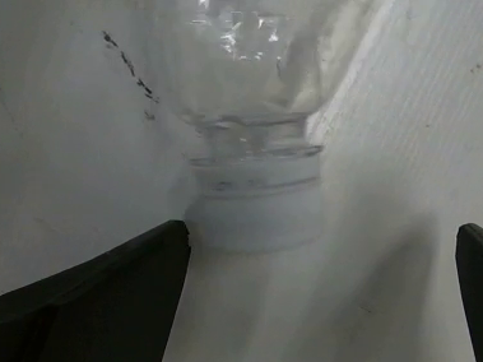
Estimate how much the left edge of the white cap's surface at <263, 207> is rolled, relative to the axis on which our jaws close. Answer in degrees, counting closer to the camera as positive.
11
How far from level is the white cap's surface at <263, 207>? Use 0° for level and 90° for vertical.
2°
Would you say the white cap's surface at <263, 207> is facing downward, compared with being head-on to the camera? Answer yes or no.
Yes
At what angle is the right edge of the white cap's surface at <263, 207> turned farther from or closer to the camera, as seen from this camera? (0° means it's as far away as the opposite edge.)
Farther by 3°
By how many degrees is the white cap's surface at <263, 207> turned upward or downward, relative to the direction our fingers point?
Up by 42°
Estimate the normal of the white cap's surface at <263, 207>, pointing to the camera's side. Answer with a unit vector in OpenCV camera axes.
[0.00, 0.15, -0.99]
